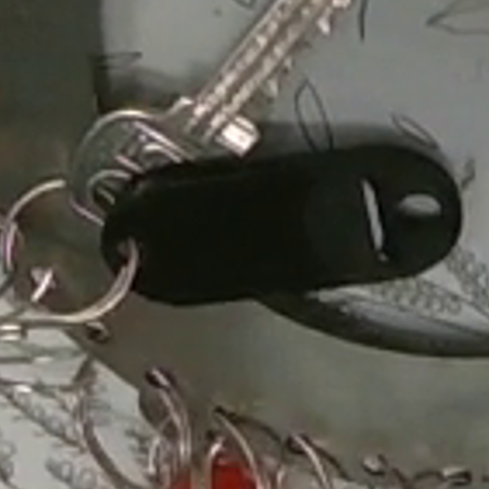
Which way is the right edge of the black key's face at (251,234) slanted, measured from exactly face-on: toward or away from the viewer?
toward the viewer
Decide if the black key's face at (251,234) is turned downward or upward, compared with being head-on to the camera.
downward
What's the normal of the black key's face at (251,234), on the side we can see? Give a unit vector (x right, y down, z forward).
[-0.21, 0.61, -0.77]
